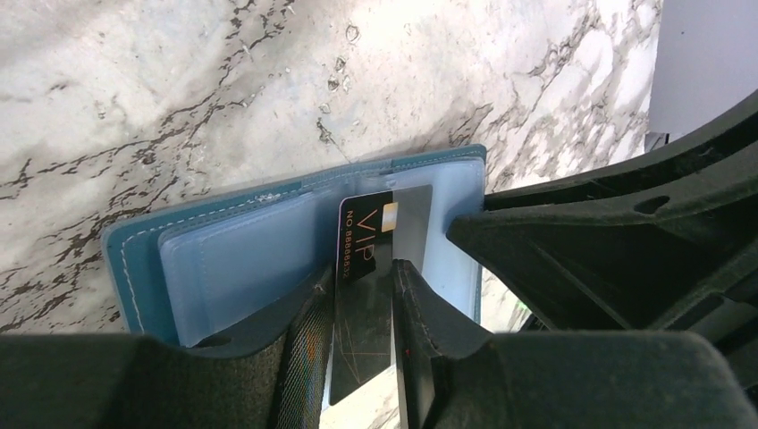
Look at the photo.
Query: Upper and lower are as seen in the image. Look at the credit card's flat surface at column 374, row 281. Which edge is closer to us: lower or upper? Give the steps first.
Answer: Normal (right, down, forward): (0.69, 0.26, -0.68)
Result: Upper
